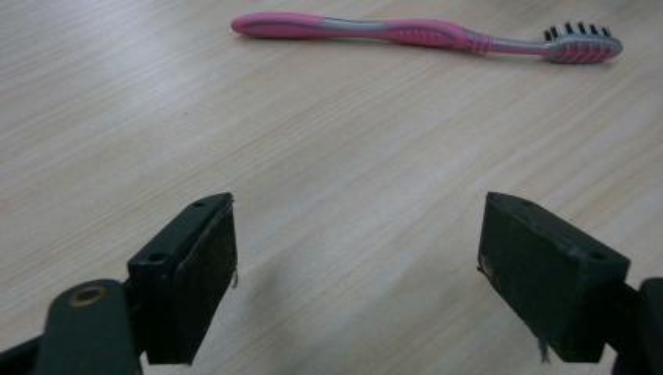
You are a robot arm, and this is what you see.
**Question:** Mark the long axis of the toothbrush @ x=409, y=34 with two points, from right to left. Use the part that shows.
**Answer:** x=622, y=49 and x=231, y=22

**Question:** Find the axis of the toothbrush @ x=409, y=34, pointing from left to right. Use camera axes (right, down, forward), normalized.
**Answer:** x=0.97, y=0.15, z=-0.19

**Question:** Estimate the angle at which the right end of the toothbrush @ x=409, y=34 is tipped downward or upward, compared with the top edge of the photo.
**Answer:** 4 degrees down

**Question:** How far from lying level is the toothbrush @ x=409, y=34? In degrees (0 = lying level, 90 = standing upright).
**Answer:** 1 degree

